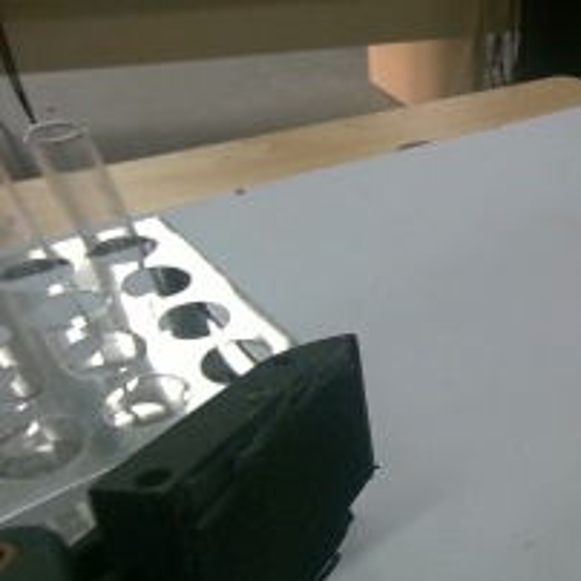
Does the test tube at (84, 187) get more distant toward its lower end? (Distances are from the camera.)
Yes
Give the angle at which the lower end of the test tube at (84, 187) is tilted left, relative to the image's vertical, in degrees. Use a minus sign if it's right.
-30
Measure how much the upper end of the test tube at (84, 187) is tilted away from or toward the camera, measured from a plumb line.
1 degree toward
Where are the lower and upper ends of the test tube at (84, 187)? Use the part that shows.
(118, 248) and (46, 121)
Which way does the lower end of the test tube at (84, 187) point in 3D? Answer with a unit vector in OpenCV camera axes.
x=0.21, y=0.75, z=0.63
